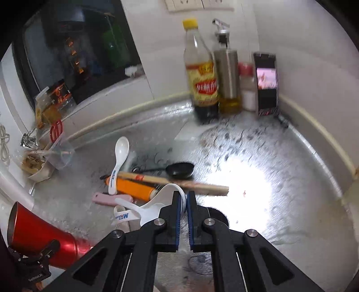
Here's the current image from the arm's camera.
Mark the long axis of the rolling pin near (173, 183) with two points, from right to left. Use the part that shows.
(228, 190) and (118, 172)
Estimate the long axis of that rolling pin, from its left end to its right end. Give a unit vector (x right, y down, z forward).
[0.95, 0.08, -0.29]
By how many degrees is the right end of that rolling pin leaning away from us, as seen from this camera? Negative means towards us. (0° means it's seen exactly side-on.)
-21
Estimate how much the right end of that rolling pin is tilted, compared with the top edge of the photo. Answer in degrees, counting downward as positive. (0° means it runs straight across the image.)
10
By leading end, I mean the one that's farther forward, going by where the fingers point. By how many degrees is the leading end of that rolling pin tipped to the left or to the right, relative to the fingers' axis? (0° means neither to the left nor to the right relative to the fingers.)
To the left by 73°.
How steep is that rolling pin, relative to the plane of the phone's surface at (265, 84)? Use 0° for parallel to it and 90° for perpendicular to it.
23°.
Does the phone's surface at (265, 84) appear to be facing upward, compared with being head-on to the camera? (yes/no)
No.
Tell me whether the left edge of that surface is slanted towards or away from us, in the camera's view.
Towards us.
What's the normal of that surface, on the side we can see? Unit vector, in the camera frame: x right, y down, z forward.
[0.10, 0.50, -0.86]
